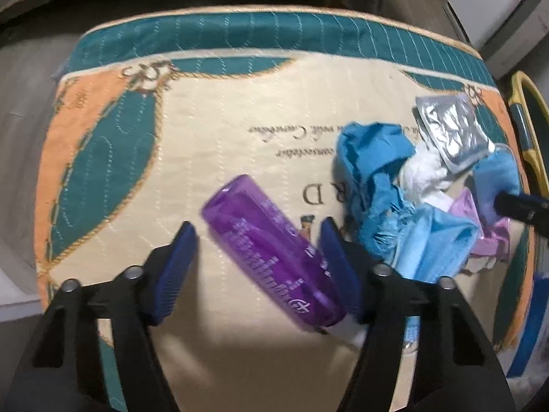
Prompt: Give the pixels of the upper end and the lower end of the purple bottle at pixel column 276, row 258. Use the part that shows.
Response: column 220, row 188 and column 335, row 325

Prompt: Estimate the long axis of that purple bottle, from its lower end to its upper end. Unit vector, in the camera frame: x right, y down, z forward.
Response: (-0.63, -0.78, -0.03)

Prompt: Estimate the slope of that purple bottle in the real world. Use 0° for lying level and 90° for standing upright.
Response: 3 deg.

